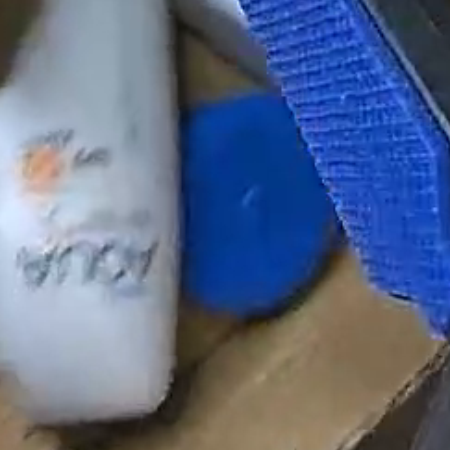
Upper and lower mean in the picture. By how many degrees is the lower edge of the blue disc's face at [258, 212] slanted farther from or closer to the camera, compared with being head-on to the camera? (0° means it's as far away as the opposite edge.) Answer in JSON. {"direction": "farther", "degrees": 3}
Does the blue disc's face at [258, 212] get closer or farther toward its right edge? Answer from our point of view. Farther.
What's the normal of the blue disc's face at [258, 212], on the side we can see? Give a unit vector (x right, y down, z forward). (0.52, 0.06, -0.85)
